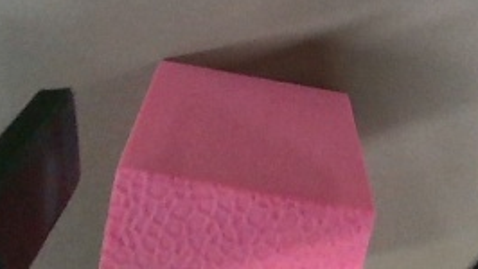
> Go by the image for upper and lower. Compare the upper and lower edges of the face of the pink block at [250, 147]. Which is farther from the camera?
Upper.
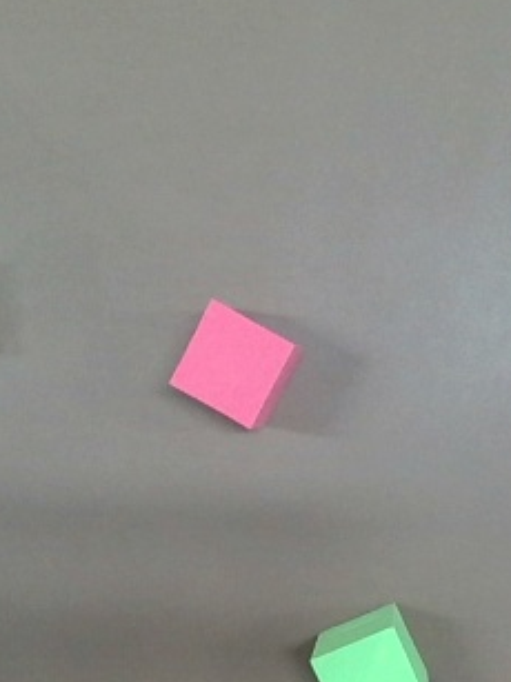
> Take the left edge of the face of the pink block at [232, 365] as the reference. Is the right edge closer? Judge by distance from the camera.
Yes.
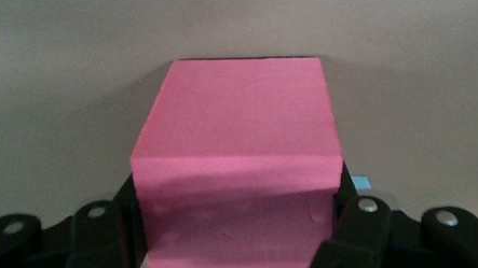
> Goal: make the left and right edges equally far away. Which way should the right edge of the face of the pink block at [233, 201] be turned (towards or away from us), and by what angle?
Turn it away from us by 6°.
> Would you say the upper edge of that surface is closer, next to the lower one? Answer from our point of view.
Yes.
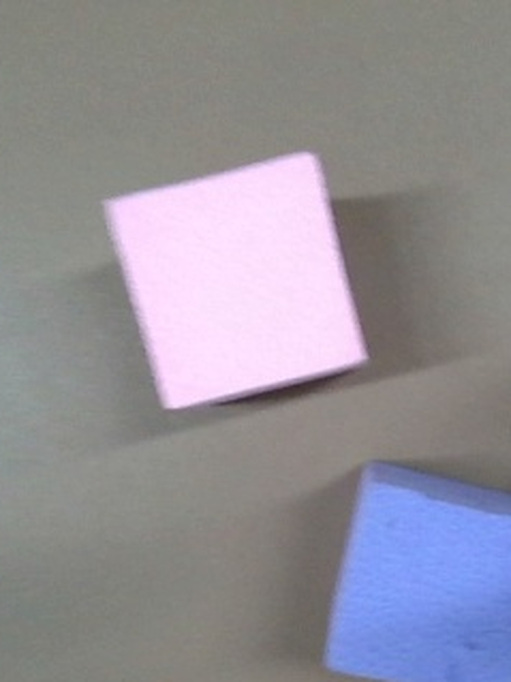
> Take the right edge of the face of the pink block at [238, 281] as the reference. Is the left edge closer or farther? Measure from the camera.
Farther.
